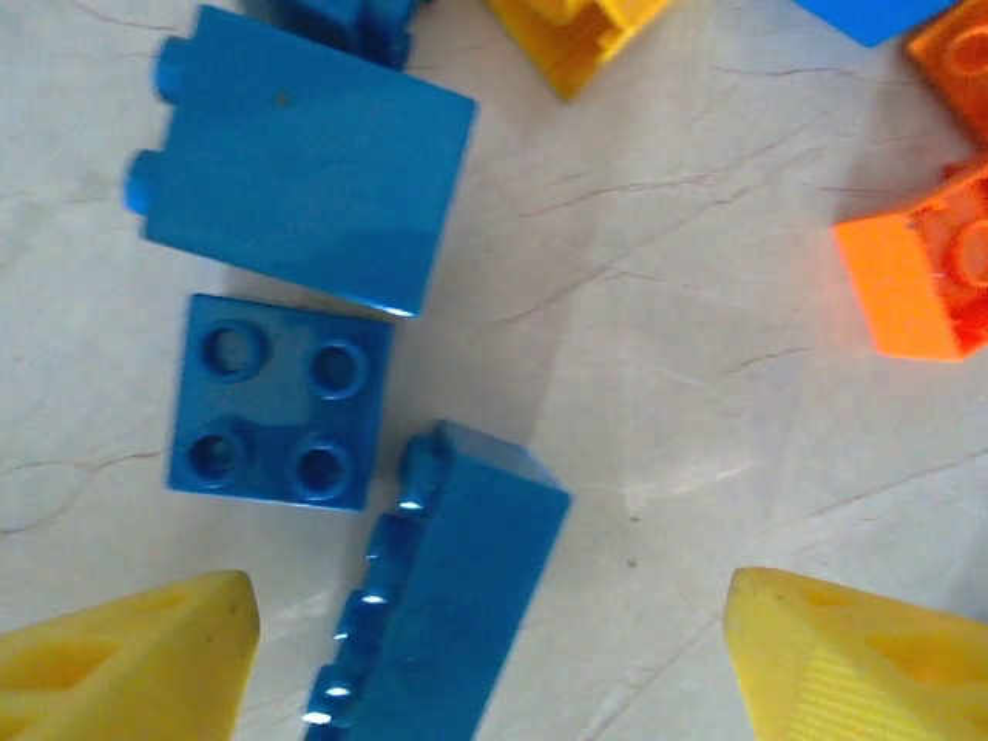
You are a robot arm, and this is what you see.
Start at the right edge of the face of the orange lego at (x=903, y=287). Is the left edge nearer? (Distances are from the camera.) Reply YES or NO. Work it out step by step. Normal (right, down, forward): [-0.88, 0.46, -0.13]
Result: NO
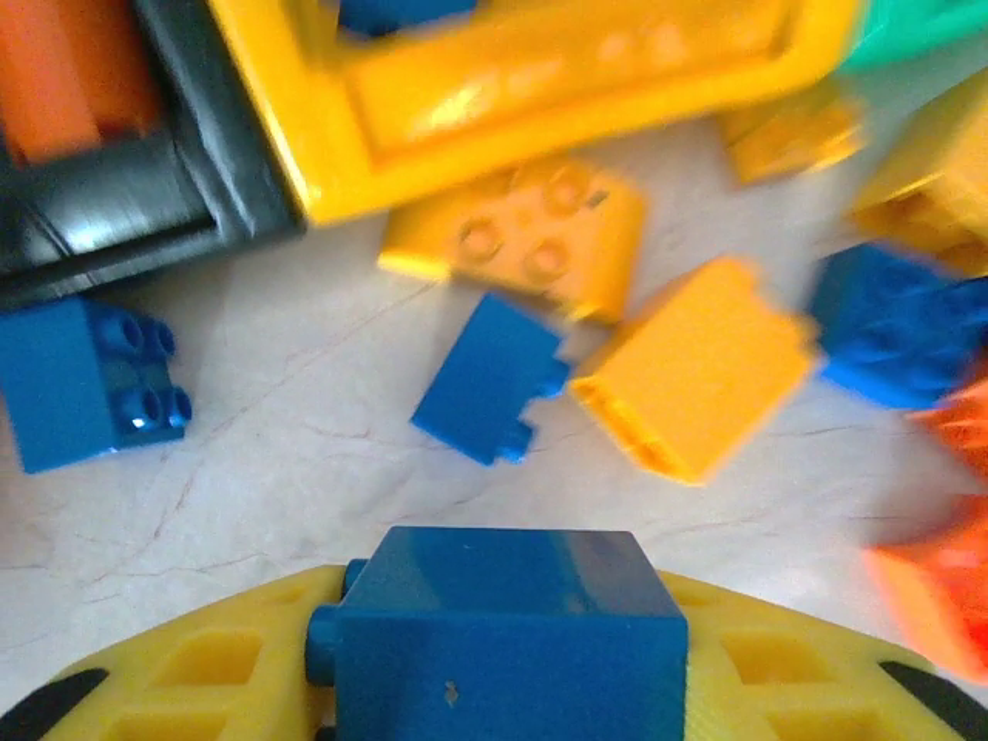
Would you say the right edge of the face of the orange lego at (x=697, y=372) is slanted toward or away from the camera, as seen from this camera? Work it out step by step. Normal (right, down, forward): [0.07, -0.05, -1.00]
Result: Away
